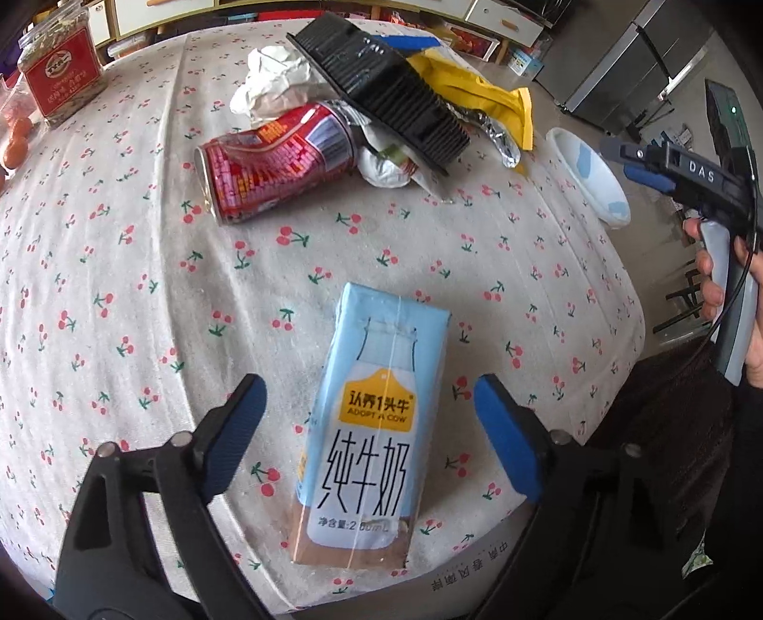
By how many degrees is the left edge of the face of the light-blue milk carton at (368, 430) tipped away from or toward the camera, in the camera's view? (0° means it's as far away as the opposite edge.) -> toward the camera by 13°
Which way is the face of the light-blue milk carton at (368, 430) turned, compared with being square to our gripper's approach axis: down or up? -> up
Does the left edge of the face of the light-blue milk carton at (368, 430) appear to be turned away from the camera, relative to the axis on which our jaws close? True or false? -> false
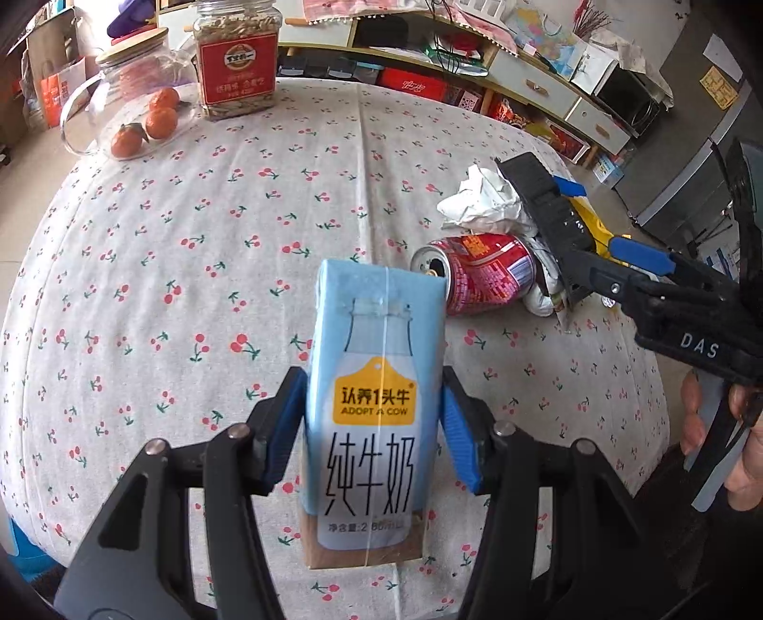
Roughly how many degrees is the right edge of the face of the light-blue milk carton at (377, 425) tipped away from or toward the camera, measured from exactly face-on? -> away from the camera by 14°
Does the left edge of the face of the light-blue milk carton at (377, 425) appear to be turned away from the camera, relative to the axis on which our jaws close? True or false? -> false
